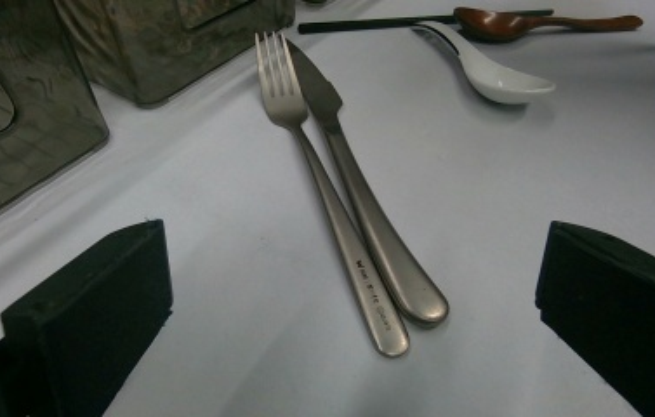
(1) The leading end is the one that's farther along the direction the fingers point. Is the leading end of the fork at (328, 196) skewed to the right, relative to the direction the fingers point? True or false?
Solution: False
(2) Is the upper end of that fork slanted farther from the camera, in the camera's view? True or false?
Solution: True
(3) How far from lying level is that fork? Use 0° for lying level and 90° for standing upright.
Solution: 0 degrees
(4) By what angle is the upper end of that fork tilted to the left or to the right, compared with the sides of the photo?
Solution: 24 degrees to the left
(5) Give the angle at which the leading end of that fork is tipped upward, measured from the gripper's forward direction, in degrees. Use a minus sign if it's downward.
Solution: 34
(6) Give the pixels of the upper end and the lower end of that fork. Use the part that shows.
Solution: (256, 34) and (399, 355)
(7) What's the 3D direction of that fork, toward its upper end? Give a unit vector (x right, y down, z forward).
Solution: (-0.32, -0.75, 0.59)
